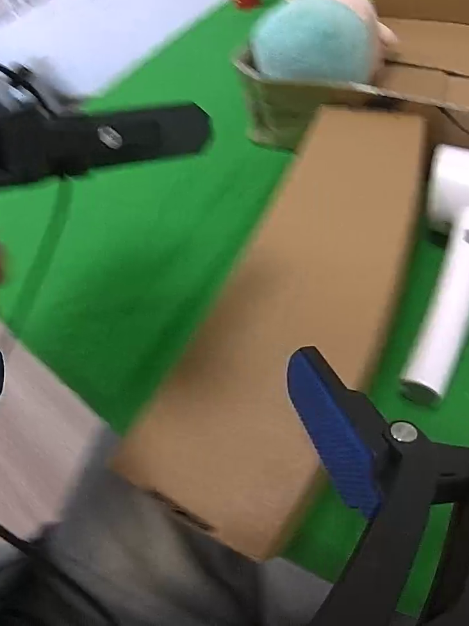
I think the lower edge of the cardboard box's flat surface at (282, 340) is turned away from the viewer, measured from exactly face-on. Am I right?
No
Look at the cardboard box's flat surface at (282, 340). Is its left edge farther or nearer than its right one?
Farther
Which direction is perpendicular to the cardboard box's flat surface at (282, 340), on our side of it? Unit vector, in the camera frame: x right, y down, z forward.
[-0.28, -0.48, -0.83]
